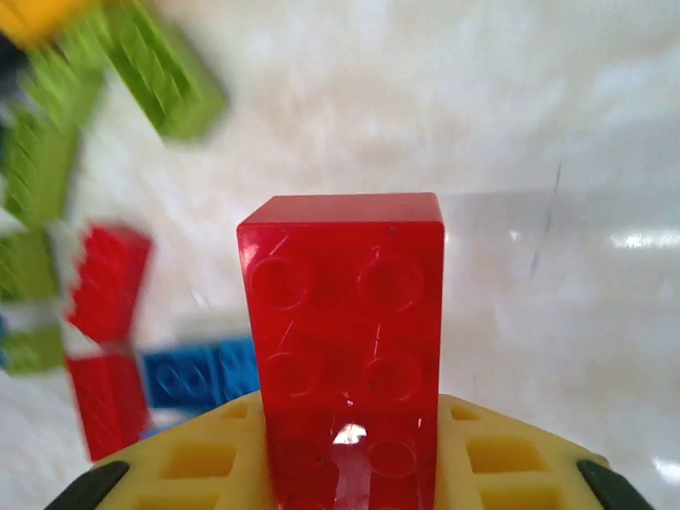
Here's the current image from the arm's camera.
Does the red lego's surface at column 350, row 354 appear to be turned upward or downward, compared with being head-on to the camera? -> Downward
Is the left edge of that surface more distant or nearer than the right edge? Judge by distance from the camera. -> More distant
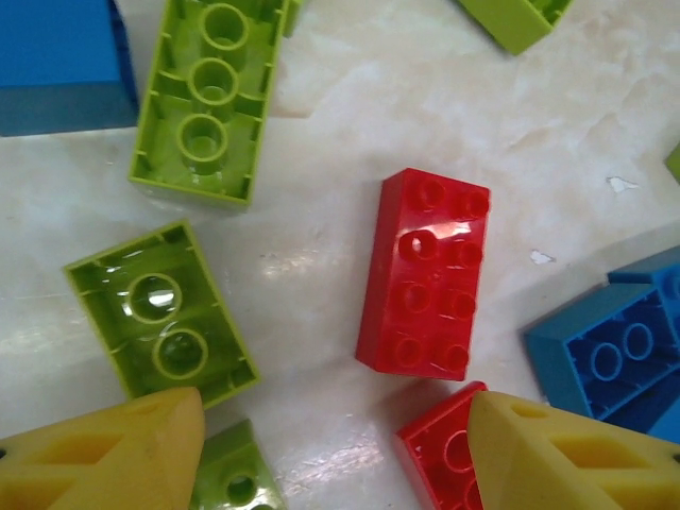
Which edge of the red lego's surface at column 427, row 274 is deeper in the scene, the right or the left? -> The right edge
